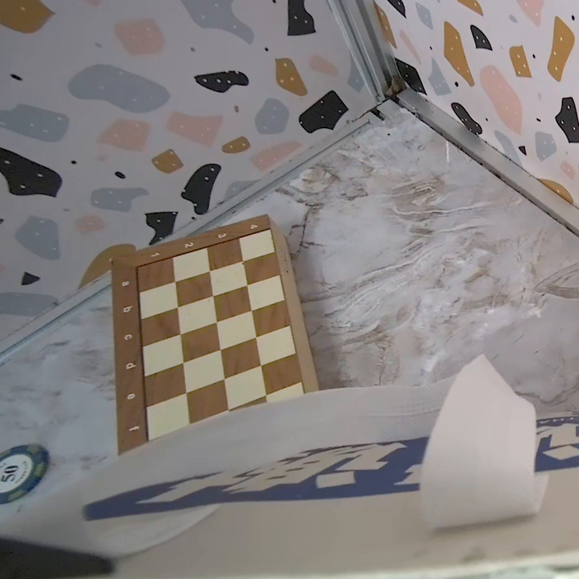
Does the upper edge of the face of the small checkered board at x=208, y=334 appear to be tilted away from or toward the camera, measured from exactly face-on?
away
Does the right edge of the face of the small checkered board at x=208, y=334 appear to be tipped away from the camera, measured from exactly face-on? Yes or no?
no
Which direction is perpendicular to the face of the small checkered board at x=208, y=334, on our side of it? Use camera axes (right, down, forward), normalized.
(-0.45, -0.55, -0.70)
